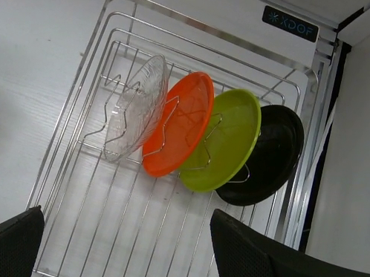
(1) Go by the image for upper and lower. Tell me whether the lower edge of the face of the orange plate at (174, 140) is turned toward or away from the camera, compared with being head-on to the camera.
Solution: Toward.
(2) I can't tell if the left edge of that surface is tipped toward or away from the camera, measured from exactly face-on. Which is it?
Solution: Away.
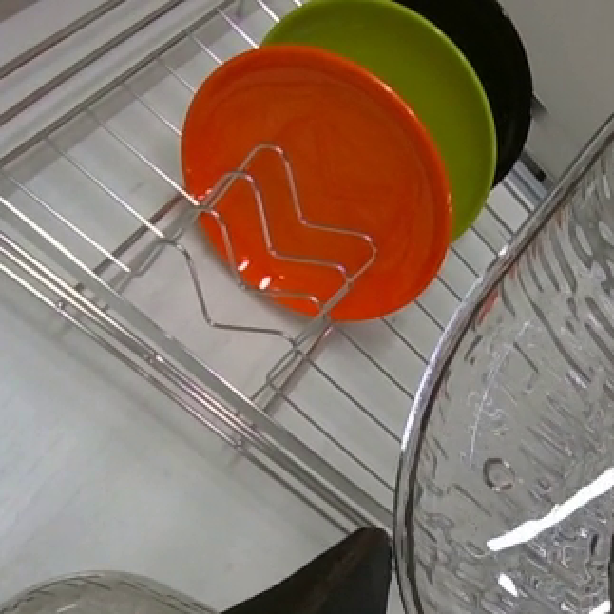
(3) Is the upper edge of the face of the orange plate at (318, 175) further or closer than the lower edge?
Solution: Closer.
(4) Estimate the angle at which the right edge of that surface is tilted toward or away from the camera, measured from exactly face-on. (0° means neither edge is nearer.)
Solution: Toward by 22°.
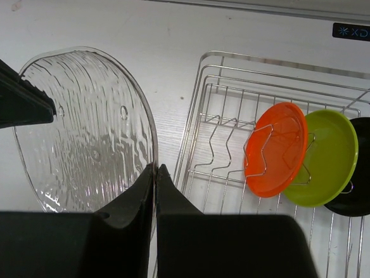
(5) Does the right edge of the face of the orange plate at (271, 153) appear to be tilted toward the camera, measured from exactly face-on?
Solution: Yes.
